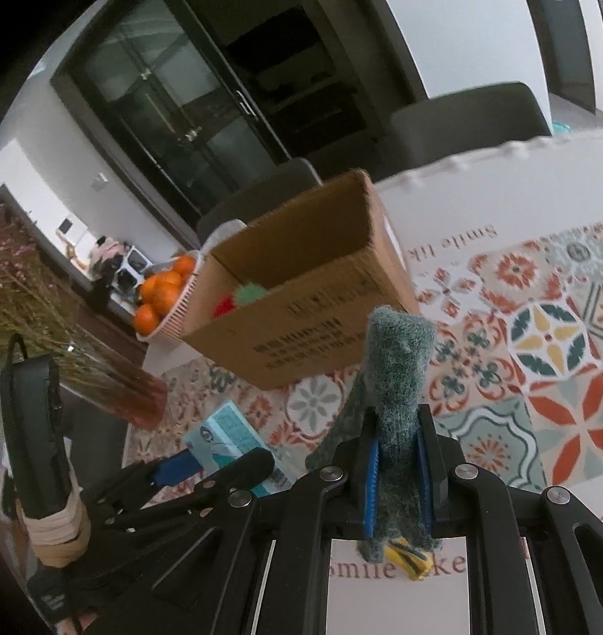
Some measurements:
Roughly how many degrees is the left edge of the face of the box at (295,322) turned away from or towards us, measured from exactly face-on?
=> away from us by 5 degrees
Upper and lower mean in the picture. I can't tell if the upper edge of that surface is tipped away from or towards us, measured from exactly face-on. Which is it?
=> towards us
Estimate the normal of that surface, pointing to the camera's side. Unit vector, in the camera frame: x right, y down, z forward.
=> x=-0.04, y=0.79, z=-0.61
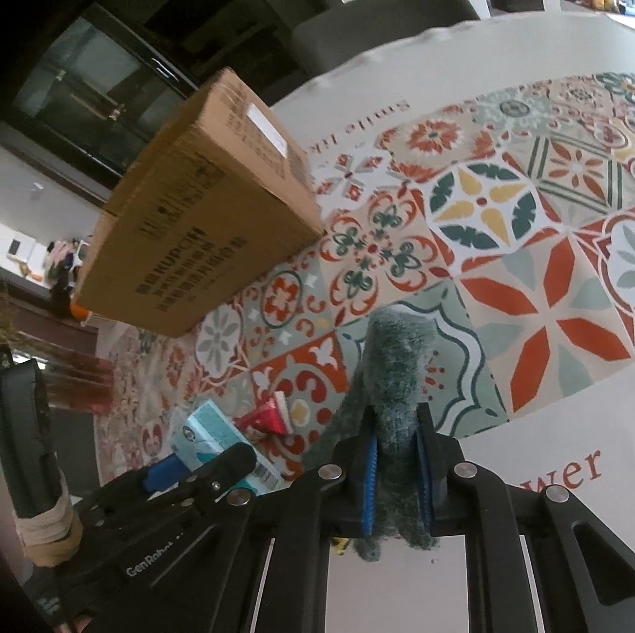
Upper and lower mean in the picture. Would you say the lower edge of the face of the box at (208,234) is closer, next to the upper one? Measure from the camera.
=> no
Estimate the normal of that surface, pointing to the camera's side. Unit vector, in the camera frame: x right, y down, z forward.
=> x=0.21, y=0.87, z=-0.44
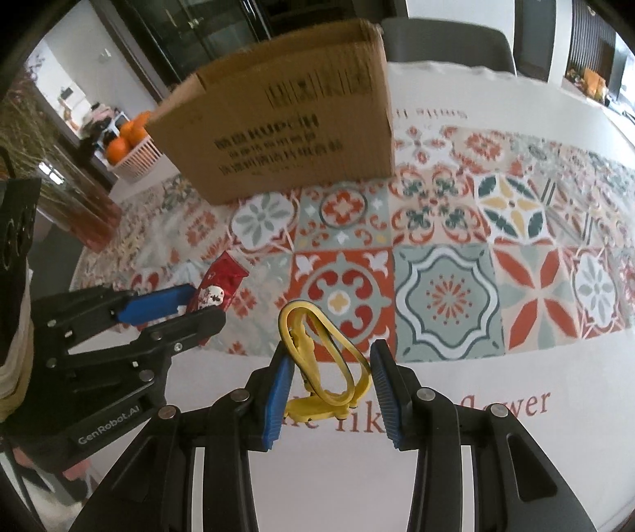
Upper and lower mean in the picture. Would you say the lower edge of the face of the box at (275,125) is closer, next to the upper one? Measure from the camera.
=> no
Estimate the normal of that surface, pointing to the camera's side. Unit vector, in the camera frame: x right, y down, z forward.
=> x=-0.05, y=0.91, z=-0.41
